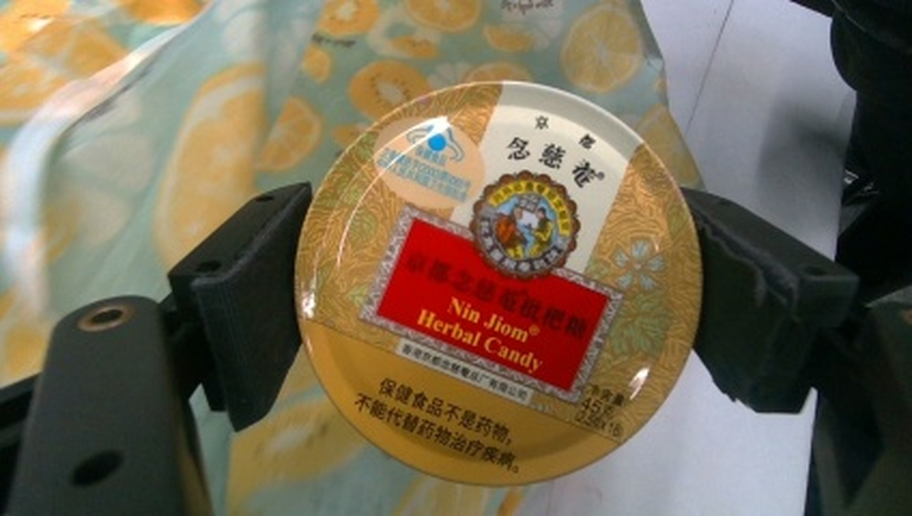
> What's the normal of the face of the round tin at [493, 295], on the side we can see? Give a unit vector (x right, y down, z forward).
[0.00, 0.06, -1.00]
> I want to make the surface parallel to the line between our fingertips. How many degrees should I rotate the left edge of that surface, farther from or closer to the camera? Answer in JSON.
{"turn": "none", "degrees": 0}
